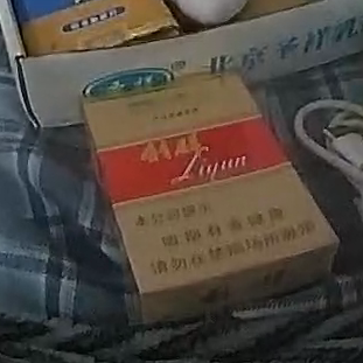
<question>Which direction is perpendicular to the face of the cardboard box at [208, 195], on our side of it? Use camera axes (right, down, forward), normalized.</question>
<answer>(-0.01, -0.62, -0.78)</answer>
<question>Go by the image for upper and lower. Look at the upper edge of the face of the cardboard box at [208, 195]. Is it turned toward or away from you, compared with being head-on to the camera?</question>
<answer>away from me</answer>
